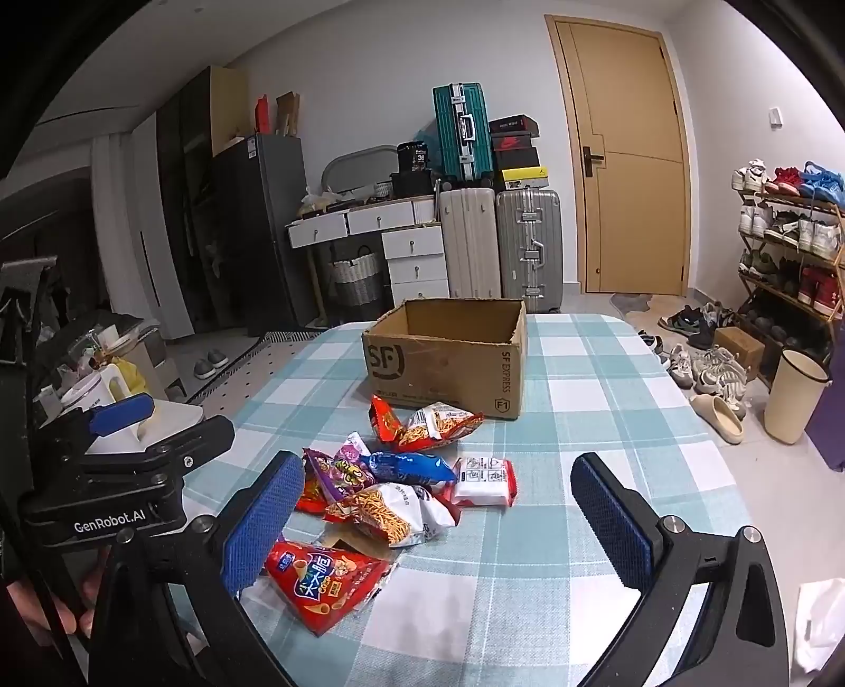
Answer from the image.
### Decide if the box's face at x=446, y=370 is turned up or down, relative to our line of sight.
Down

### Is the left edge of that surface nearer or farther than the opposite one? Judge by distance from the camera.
Farther

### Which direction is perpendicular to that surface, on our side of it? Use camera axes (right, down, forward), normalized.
x=-0.37, y=0.44, z=-0.82

